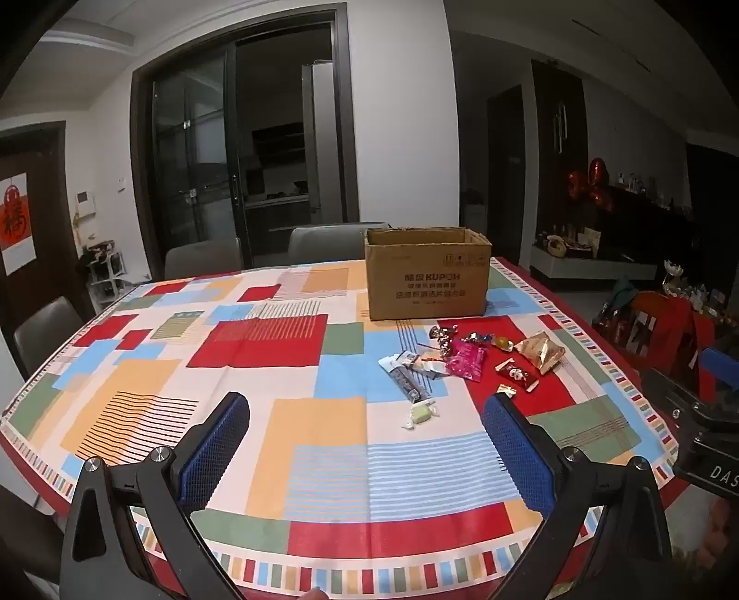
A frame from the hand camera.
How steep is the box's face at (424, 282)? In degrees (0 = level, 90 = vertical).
88°.
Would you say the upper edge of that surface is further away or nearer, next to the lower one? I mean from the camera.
Nearer.
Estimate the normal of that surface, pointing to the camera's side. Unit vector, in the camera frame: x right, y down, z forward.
(0.00, 0.46, -0.89)
